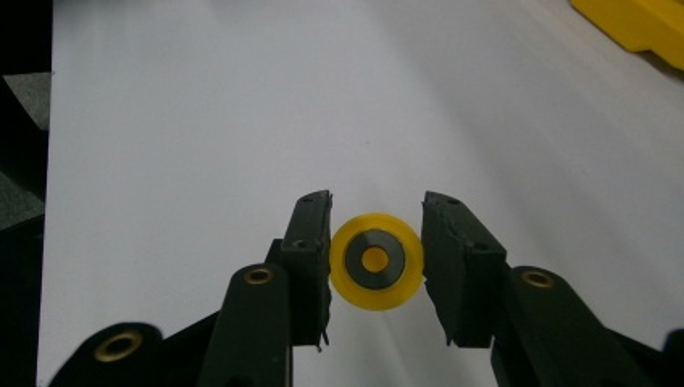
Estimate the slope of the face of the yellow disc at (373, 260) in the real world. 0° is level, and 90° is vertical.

11 deg

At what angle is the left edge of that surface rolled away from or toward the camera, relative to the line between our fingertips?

Away from the camera by 9 deg

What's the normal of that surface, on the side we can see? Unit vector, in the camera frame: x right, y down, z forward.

x=-0.15, y=-0.29, z=-0.95

